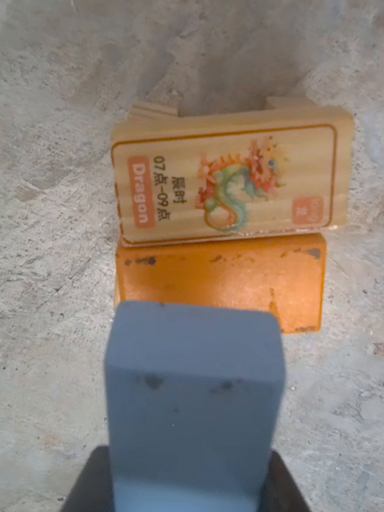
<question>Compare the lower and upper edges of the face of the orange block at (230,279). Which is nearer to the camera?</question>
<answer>Upper.</answer>
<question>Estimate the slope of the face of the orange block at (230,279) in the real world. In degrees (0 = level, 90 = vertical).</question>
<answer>1°.</answer>
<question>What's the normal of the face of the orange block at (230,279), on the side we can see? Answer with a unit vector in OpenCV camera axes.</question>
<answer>x=0.04, y=0.49, z=-0.87</answer>
